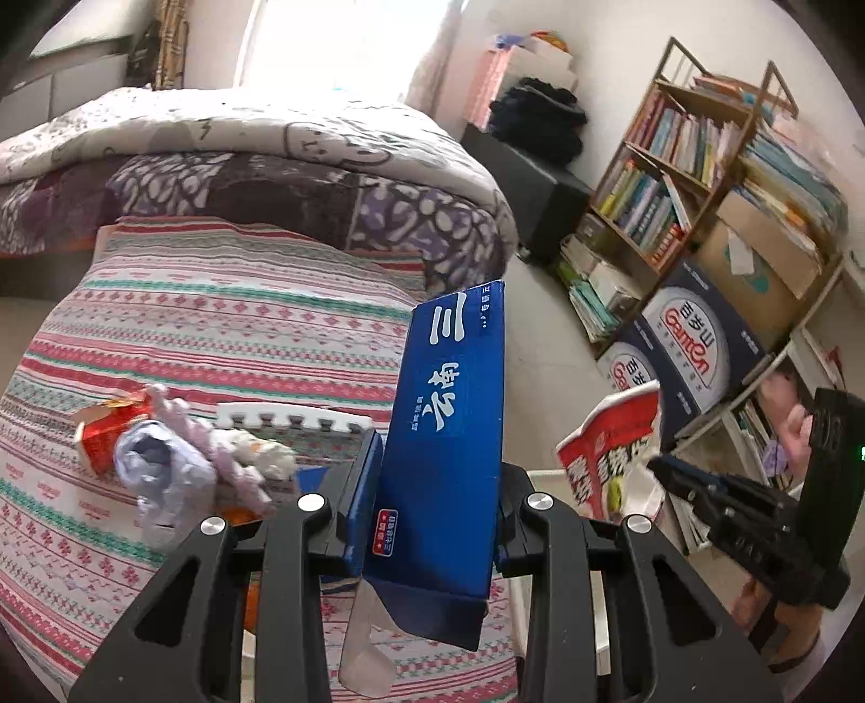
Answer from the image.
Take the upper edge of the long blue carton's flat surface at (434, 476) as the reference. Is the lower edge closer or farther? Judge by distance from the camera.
closer

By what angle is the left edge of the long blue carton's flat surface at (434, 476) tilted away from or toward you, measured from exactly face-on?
26° away

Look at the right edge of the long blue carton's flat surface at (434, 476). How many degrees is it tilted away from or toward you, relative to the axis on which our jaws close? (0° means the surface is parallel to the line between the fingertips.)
27° toward

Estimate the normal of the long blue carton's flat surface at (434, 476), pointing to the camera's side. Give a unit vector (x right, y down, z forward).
[-0.43, -0.53, -0.72]

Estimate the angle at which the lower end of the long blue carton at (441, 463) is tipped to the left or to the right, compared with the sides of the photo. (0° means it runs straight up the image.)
7° left

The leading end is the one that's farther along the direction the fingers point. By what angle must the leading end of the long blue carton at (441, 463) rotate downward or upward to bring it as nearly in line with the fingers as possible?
turn it 43° down

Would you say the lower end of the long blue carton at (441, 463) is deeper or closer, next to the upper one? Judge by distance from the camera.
closer

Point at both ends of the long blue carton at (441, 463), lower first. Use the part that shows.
(417, 645) and (459, 276)

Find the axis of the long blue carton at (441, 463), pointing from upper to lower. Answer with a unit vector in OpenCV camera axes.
[-0.11, 0.83, -0.55]

